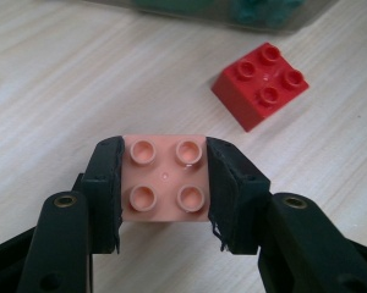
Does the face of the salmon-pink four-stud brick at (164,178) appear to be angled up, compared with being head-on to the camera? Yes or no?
Yes
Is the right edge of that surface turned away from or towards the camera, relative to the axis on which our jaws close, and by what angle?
Towards the camera by 1°
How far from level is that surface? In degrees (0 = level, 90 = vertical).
4°
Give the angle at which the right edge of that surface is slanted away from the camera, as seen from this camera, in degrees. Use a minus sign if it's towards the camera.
4
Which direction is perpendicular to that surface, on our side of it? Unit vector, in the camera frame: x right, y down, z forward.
x=0.14, y=-0.27, z=-0.95
